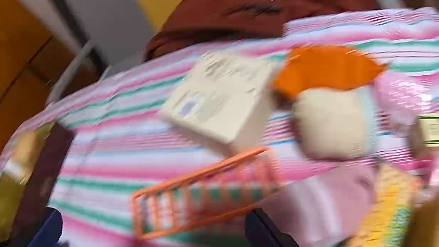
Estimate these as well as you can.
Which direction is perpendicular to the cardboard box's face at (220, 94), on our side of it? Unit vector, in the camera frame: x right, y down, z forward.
(-0.33, -0.58, -0.74)
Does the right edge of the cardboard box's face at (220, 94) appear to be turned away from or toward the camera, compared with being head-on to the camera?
Toward
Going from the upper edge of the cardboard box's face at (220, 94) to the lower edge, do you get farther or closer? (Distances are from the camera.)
Closer
